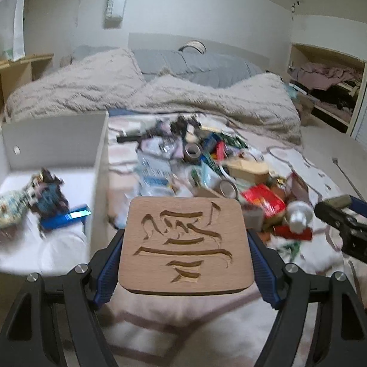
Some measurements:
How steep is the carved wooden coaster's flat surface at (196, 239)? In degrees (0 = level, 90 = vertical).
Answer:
11 deg
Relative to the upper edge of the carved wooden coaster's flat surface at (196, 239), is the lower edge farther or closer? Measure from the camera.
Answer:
closer
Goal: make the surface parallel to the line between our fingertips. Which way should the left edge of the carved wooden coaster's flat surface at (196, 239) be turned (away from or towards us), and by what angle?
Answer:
turn it 3 deg away from us
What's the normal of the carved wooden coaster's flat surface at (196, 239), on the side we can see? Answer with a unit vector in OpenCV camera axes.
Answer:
(0.05, -0.66, -0.75)
